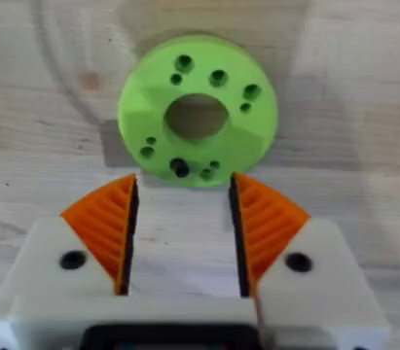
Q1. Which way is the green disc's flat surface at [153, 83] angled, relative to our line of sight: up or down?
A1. Down

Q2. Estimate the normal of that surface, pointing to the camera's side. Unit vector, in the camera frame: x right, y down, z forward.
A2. x=0.00, y=0.56, z=-0.83

